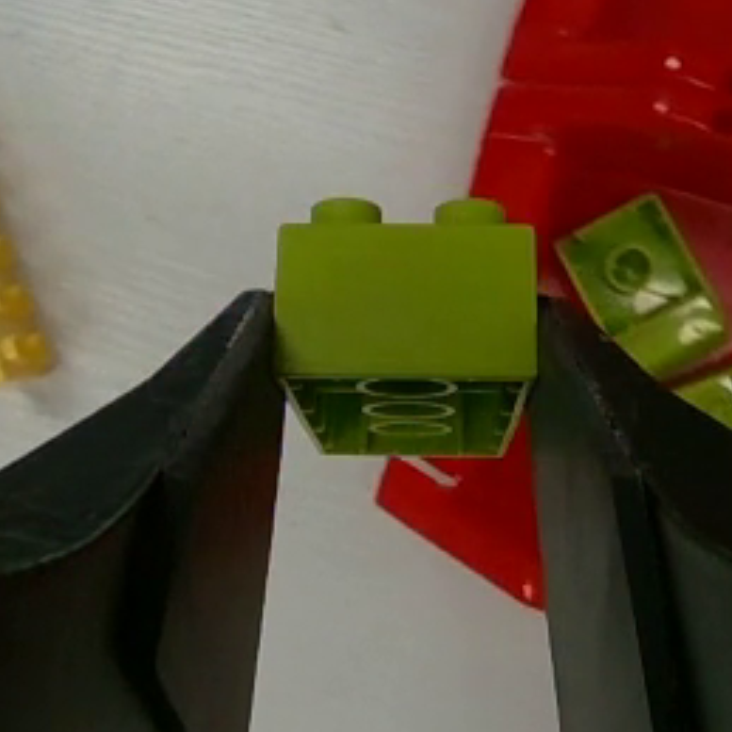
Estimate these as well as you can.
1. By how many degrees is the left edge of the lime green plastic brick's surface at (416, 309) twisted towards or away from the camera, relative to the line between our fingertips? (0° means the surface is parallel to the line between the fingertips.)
1 deg away
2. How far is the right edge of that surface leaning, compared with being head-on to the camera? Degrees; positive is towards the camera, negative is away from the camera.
2
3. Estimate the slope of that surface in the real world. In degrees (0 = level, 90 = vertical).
15 deg
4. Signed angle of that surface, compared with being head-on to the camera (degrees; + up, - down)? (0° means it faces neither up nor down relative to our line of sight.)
15
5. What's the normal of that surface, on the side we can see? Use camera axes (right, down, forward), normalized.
x=-0.08, y=-0.21, z=-0.98
